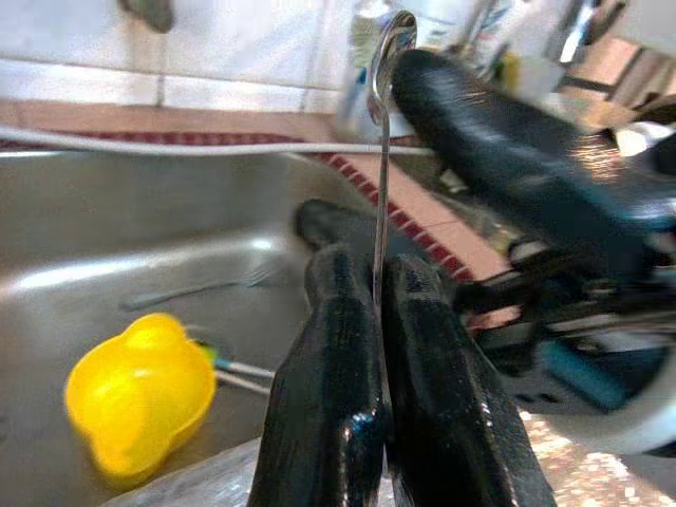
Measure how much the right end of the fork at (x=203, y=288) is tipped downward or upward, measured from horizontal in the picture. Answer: 12° upward
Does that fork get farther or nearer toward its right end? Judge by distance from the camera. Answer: farther
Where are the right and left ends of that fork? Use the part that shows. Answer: (x=278, y=272) and (x=119, y=305)
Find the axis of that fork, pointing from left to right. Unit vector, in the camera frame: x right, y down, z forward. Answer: x=0.82, y=-0.16, z=0.56
